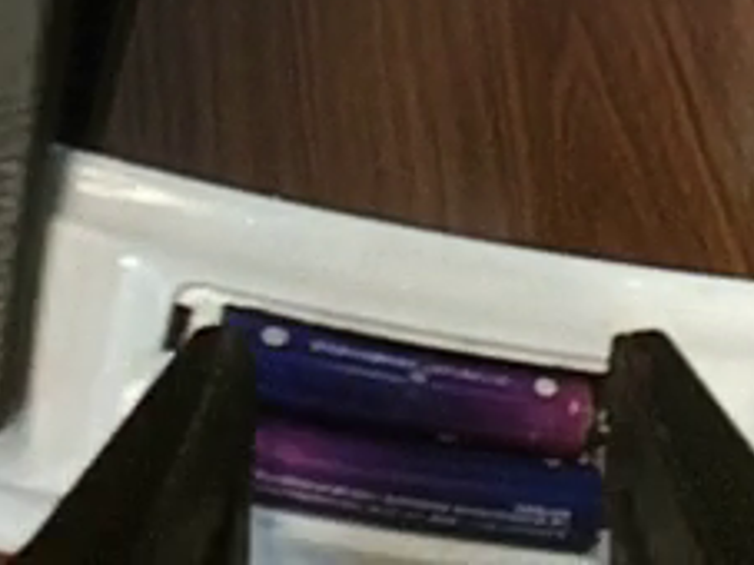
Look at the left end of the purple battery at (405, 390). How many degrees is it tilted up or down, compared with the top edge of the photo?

11° up

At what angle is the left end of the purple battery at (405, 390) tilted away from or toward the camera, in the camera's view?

6° toward

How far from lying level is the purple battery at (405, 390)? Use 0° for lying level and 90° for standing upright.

34°

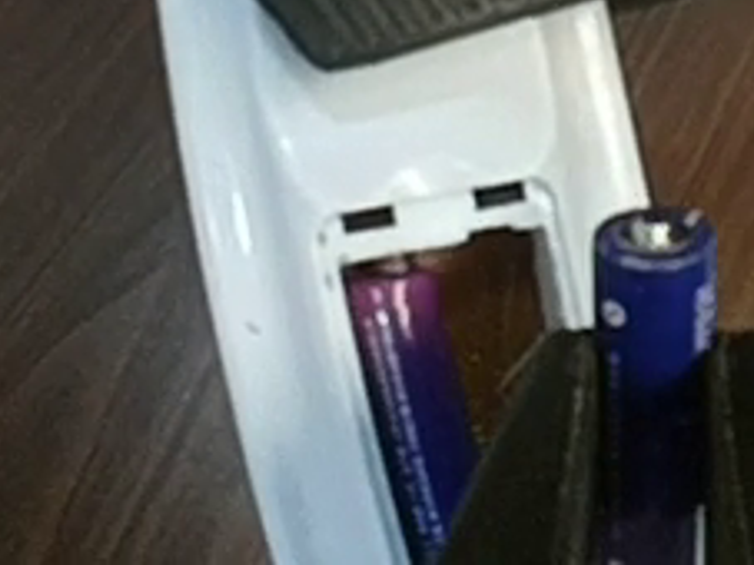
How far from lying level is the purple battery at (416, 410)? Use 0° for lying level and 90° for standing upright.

20°

